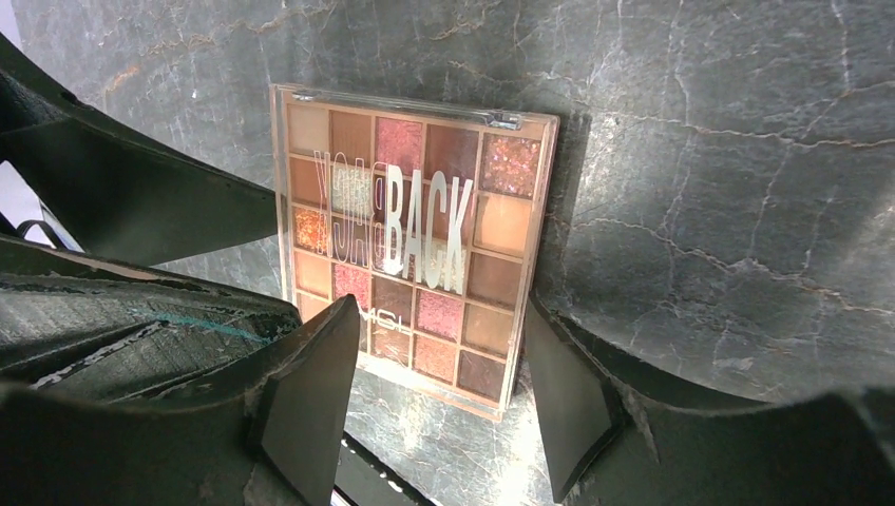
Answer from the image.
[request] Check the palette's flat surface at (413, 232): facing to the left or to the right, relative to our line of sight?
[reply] Left
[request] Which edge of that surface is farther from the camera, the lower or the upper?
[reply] Lower
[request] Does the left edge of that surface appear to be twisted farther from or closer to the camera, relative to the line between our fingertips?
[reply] Farther
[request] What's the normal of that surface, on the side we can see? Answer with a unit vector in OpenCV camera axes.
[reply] [-0.44, 0.30, -0.85]
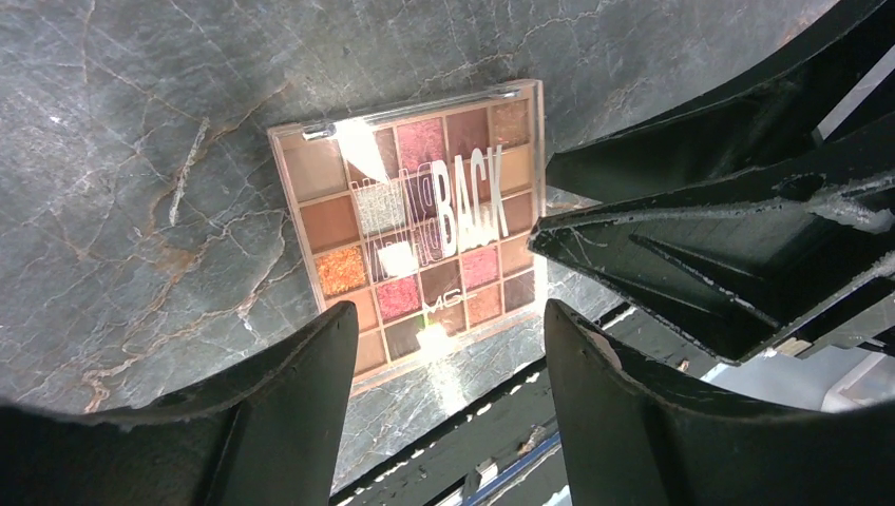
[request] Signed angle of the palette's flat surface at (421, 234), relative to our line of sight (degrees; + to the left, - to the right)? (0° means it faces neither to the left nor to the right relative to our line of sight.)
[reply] -26
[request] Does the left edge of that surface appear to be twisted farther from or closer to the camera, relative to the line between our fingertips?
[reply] Closer
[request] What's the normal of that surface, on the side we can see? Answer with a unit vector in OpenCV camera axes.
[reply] [0.47, 0.35, -0.81]
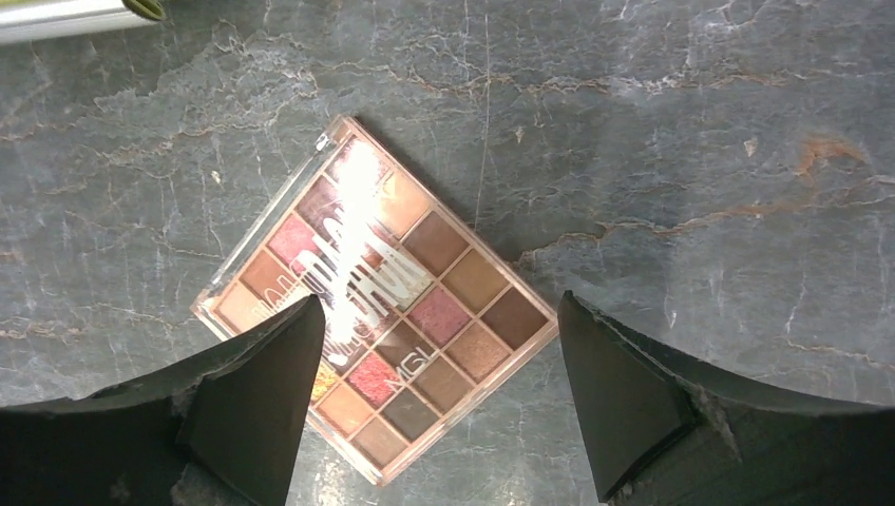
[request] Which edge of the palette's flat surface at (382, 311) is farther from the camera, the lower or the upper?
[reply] Lower
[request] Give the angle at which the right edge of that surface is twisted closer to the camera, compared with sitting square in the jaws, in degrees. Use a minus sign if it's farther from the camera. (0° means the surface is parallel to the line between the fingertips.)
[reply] 12
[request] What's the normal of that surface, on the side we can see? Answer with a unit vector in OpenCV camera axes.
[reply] [-0.21, 0.25, -0.94]
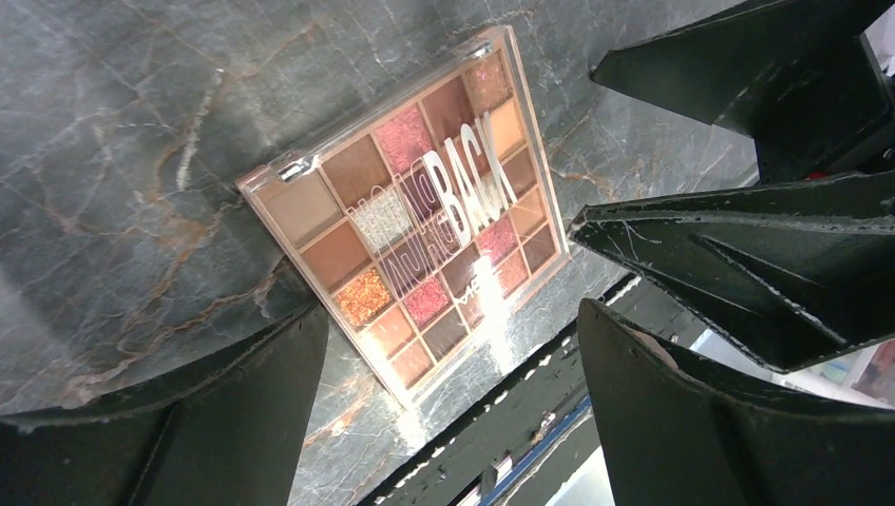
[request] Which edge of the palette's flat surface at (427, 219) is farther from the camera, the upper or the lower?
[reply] Lower
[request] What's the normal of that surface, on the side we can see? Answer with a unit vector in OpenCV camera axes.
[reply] [0.59, 0.31, -0.74]
